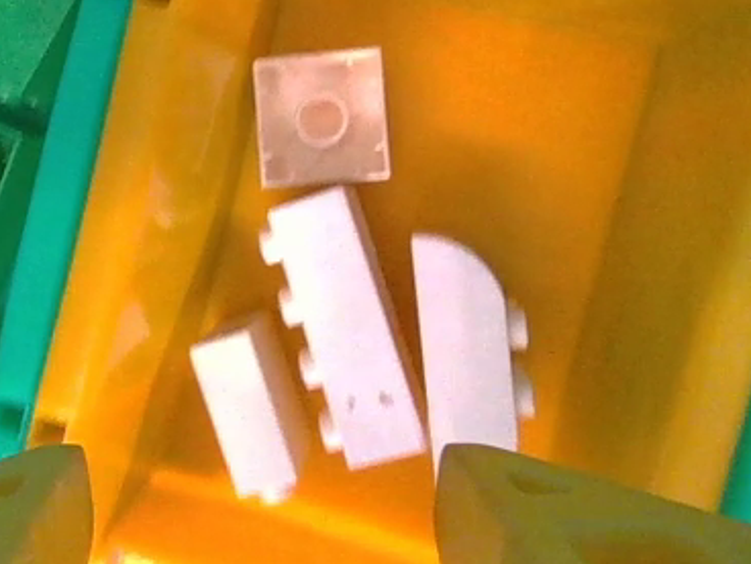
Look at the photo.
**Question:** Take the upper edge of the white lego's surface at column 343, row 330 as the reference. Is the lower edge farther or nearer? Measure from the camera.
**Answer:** farther

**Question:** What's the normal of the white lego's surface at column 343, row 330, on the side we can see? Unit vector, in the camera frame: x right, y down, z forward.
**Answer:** x=-0.07, y=0.13, z=-0.99

